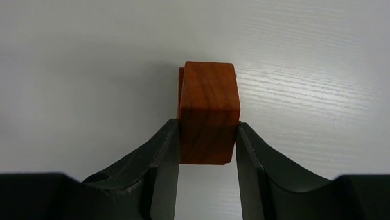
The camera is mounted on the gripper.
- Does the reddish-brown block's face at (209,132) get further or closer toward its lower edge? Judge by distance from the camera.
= further
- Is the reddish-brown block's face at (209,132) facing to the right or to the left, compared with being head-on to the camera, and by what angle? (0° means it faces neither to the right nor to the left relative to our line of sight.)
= 1 degree left
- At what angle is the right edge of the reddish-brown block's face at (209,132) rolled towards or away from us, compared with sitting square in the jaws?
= 1 degree towards
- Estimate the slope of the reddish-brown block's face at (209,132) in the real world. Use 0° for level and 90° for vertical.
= 31 degrees
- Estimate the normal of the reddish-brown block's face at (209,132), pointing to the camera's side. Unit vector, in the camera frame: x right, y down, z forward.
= (-0.06, 0.59, -0.81)
